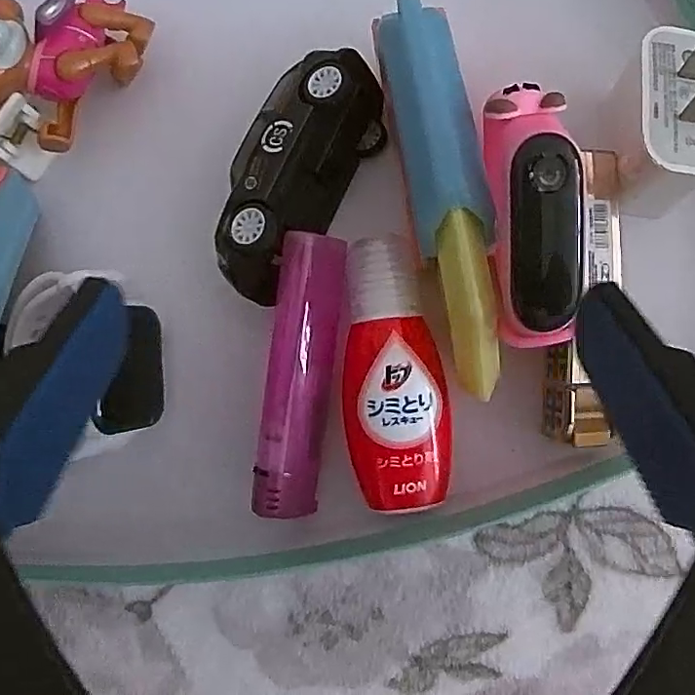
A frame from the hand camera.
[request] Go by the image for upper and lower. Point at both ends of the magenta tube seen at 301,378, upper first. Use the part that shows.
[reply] 327,235 and 275,520
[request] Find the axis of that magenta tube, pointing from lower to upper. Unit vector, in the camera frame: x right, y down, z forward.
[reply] [0.17, -0.99, -0.04]
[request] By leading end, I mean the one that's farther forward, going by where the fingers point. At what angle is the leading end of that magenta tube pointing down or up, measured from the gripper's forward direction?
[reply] Up by 56 degrees.
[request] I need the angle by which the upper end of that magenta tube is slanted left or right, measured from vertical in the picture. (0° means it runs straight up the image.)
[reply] Right by 10 degrees.
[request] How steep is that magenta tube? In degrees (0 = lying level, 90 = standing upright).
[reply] 3 degrees.
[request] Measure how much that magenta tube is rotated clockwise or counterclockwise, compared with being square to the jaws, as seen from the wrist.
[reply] Clockwise by 11 degrees.
